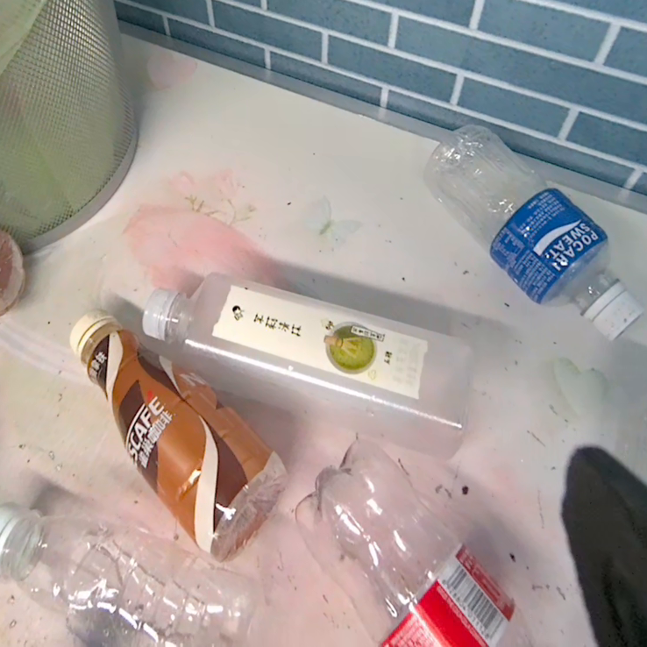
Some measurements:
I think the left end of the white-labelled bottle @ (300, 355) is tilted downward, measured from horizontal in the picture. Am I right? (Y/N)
N
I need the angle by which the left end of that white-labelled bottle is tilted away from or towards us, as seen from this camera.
6 degrees away from us.
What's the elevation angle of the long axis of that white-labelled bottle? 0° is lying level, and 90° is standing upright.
0 degrees.
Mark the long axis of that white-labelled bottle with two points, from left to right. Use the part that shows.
(145, 306) and (468, 408)
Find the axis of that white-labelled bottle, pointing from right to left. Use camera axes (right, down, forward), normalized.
(-0.97, -0.25, 0.08)
